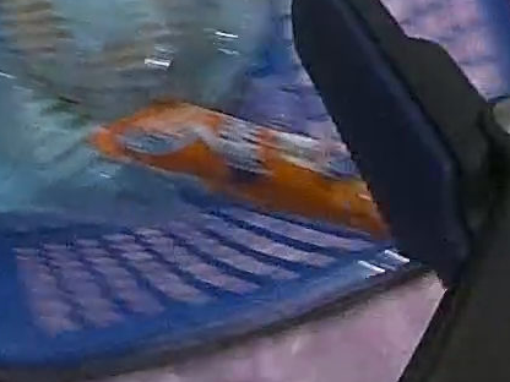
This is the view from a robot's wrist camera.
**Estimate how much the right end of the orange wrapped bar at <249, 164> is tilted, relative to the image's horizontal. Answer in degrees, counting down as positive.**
19

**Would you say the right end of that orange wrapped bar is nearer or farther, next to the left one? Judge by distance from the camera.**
Nearer

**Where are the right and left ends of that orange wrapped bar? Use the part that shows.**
<398, 209> and <102, 109>

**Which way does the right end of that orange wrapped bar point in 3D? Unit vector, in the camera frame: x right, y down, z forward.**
(0.86, 0.35, -0.38)

